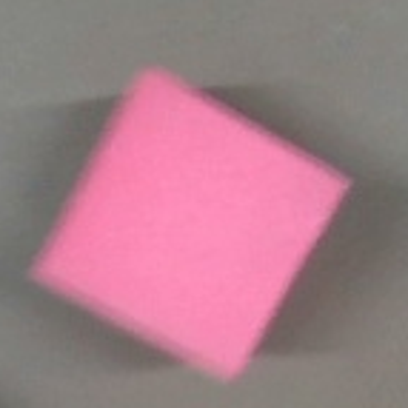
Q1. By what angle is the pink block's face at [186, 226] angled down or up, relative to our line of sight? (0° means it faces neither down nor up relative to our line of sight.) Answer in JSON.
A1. {"direction": "down", "degrees": 1}

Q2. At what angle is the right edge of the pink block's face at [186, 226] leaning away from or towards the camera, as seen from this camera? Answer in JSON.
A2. {"direction": "towards", "degrees": 2}

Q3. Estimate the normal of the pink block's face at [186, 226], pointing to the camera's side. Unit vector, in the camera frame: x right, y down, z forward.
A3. (-0.02, 0.00, -1.00)

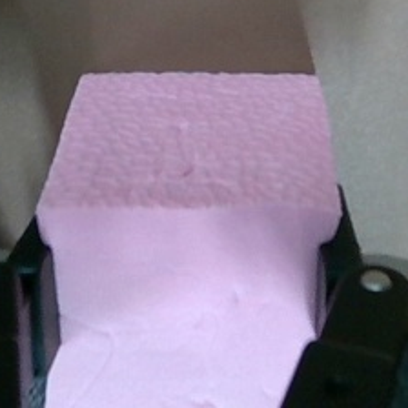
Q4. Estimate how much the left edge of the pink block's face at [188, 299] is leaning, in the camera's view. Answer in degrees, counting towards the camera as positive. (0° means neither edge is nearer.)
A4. 1

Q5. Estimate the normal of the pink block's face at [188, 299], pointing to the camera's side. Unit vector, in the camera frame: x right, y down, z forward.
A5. (0.03, 0.62, -0.78)

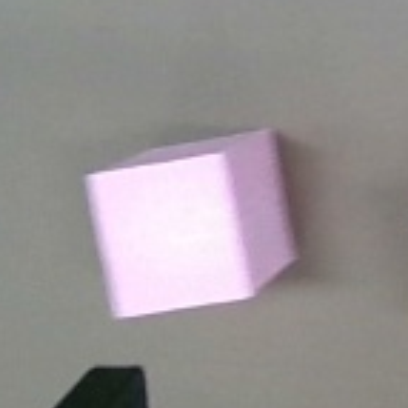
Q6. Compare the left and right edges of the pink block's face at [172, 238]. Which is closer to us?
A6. Right

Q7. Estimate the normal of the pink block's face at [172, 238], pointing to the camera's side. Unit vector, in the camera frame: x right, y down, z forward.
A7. (-0.37, 0.21, -0.90)

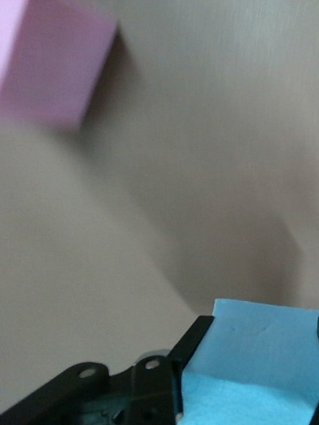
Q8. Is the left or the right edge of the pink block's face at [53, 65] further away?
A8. Right

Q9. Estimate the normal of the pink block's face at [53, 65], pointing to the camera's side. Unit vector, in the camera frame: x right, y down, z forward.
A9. (0.83, 0.48, -0.27)

